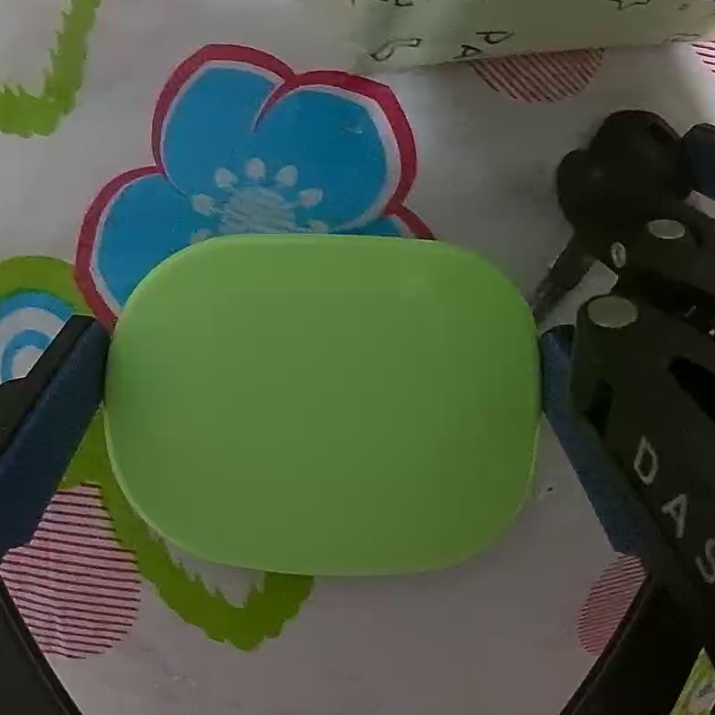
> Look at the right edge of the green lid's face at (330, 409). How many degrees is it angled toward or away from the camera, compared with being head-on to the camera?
0°.
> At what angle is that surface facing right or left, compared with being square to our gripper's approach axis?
Left by 2°.
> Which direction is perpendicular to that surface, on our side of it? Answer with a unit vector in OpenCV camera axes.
(0.05, 0.04, -1.00)
